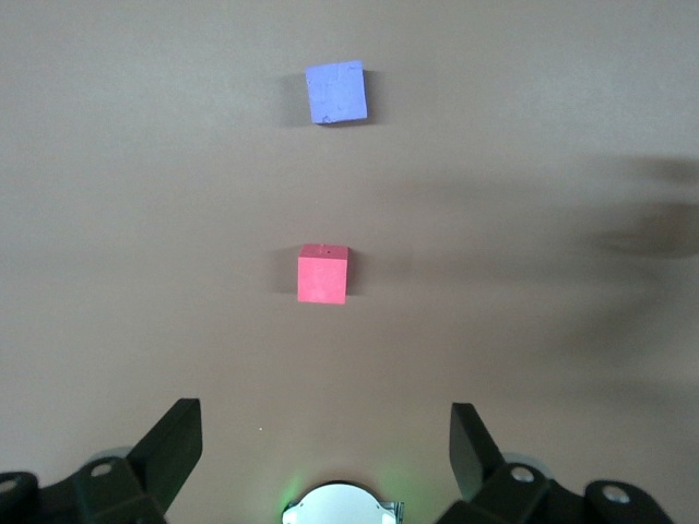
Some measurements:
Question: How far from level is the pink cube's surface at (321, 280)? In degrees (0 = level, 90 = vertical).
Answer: 0°

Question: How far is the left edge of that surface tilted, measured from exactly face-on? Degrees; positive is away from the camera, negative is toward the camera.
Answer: 5

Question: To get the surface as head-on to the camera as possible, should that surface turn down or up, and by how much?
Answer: turn it 19° up

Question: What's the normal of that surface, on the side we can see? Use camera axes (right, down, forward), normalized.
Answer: x=-0.01, y=0.28, z=-0.96

